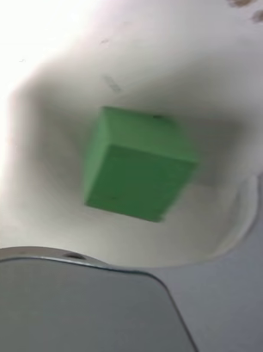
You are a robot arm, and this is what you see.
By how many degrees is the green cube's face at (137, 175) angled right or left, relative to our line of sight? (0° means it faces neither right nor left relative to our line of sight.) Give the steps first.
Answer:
Normal (right, down, forward): (0.12, 0.59, -0.80)
Result: right by 9°
